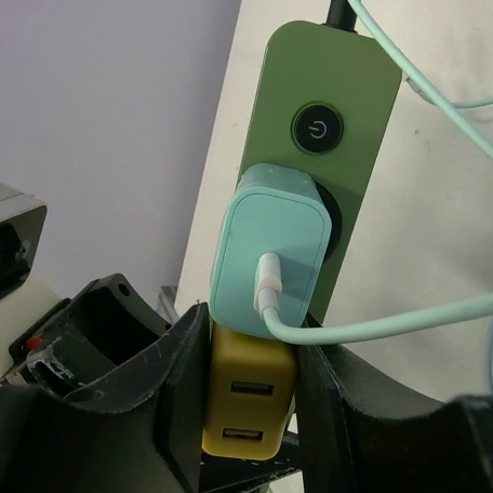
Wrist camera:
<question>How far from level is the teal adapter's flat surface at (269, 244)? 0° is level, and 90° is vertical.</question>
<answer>59 degrees</answer>
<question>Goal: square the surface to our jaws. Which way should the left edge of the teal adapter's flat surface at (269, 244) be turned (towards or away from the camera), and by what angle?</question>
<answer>turn it towards the camera by 1 degree</answer>
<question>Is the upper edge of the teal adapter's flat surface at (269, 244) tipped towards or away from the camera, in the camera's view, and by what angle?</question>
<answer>towards by 14 degrees</answer>
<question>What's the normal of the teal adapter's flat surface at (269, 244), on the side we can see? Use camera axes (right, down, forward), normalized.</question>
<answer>x=-0.04, y=0.24, z=-0.97</answer>
